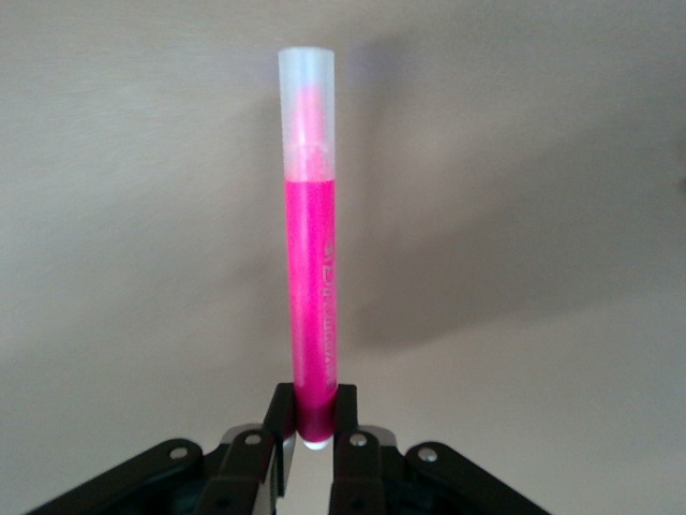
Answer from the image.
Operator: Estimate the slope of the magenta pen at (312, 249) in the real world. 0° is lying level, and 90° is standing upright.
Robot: 8 degrees
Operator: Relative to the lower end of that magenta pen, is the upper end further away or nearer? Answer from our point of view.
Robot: Nearer
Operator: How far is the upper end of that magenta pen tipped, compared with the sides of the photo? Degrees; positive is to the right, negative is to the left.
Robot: -1
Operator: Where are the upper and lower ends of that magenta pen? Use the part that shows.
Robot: (308, 47) and (316, 448)
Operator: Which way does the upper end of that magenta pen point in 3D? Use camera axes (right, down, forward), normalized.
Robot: [0.00, -0.96, -0.26]
